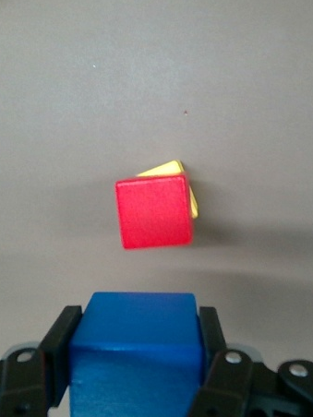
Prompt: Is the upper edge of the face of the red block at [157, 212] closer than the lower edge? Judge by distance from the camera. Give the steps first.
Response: Normal (right, down, forward): [-0.11, 0.25, -0.96]
Result: Yes

